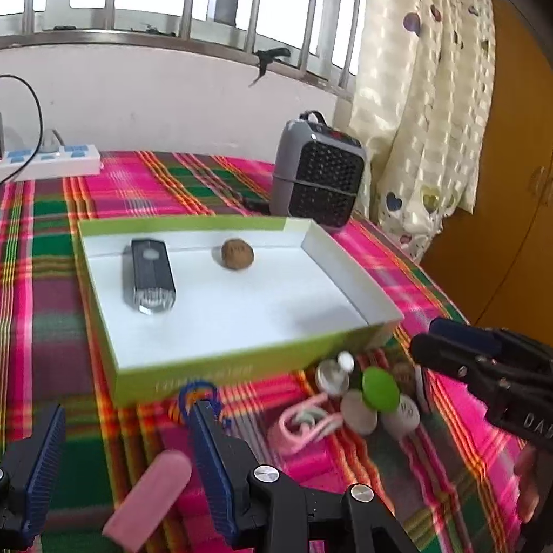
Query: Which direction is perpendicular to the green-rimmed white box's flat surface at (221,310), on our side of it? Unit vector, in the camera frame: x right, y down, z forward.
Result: (0.36, -0.78, -0.52)
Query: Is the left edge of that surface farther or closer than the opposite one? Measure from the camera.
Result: closer
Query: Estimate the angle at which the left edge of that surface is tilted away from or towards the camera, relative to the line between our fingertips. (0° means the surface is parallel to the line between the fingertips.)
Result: 3° towards
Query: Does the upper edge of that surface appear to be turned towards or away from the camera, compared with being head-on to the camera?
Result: away
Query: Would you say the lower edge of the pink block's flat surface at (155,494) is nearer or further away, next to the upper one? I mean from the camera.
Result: nearer
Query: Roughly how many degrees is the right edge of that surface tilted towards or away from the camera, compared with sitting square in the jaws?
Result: 1° away
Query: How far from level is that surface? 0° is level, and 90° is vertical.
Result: 6°
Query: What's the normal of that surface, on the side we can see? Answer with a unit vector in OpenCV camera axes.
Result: (0.35, -0.73, -0.59)
